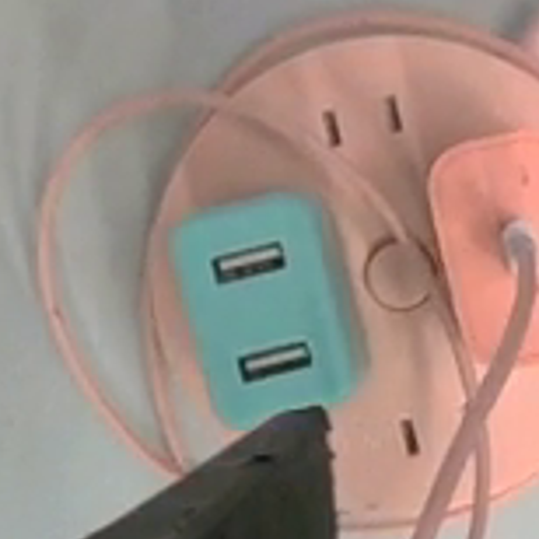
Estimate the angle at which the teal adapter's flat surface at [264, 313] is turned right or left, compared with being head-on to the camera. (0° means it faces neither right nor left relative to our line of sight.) 7 degrees left
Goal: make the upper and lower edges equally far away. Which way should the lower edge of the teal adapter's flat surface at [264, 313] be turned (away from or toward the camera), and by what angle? turn it 3 degrees toward the camera
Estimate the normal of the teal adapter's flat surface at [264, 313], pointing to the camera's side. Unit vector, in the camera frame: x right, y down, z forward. x=-0.12, y=0.02, z=-0.99
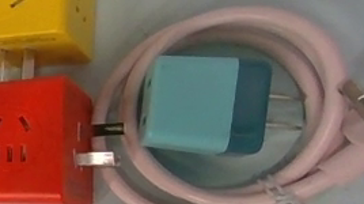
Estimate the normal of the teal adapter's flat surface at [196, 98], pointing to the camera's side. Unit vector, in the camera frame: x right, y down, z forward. x=0.11, y=-0.20, z=-0.97
